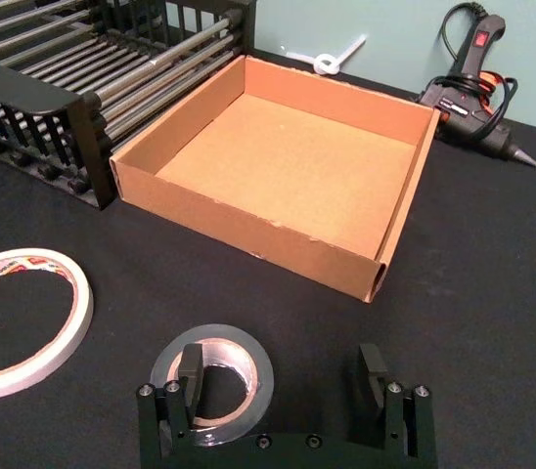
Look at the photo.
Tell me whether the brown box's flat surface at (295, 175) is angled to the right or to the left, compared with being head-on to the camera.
To the right.
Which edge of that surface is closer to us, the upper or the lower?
The lower edge.
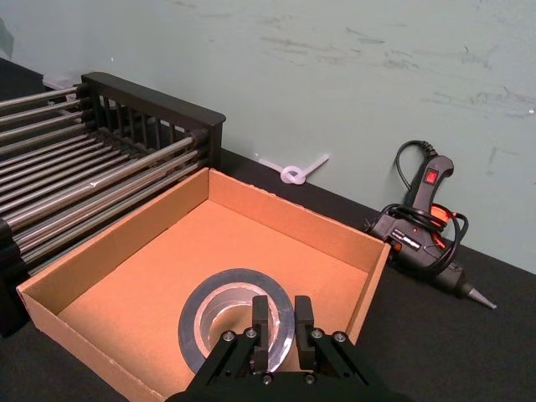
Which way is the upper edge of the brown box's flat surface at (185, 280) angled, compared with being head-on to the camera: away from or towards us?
Away from us.
